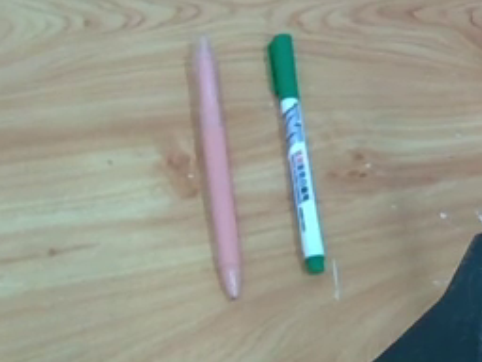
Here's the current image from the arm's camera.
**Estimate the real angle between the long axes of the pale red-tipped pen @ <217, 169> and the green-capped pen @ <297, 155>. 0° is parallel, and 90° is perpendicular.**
4°.

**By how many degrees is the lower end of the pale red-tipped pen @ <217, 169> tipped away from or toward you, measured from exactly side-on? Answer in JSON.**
{"direction": "toward", "degrees": 22}

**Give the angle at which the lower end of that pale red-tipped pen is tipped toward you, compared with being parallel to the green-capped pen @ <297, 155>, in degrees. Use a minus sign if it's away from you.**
-4

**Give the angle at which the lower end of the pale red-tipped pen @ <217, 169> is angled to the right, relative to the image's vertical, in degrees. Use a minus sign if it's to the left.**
7

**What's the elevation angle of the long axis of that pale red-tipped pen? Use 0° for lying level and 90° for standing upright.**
3°.

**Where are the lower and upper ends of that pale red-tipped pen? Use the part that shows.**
<233, 298> and <201, 38>

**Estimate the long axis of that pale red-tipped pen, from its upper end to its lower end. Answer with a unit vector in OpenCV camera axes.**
x=0.12, y=0.93, z=-0.34

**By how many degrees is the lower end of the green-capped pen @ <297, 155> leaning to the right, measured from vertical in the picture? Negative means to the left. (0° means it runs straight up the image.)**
9

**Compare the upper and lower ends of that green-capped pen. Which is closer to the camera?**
Lower.

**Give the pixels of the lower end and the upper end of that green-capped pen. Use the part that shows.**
<317, 273> and <278, 35>

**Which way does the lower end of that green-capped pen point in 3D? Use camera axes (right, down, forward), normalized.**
x=0.12, y=0.91, z=-0.40

